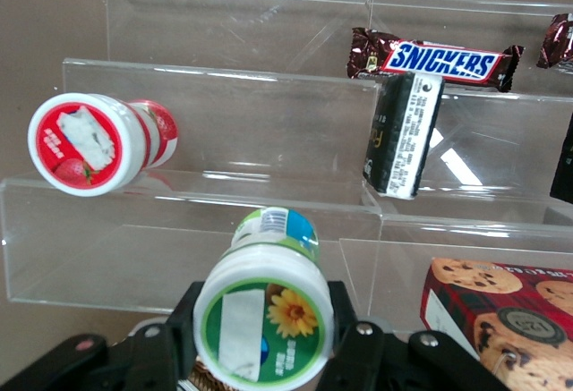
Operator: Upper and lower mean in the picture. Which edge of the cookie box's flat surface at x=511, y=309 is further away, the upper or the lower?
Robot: the upper edge
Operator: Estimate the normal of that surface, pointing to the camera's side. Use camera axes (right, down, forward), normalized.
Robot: x=0.04, y=-0.96, z=-0.27
